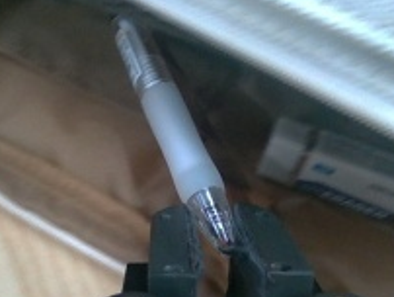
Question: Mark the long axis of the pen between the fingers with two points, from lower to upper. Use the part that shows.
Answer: 228,249 and 121,17

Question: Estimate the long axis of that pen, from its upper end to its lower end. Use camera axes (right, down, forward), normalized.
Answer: (0.38, 0.78, -0.50)

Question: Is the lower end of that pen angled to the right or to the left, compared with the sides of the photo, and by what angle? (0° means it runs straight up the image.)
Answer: 25 degrees right

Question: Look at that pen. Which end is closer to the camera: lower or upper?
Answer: Lower

